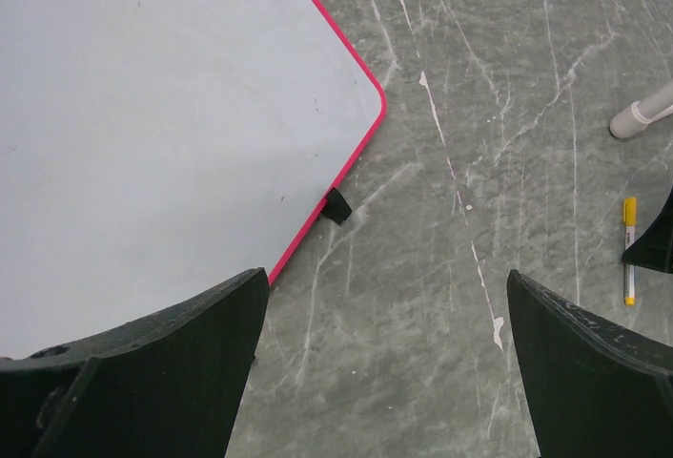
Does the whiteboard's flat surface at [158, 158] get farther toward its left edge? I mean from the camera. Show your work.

Normal (right, down, forward): [0.60, -0.01, -0.80]
Result: No.

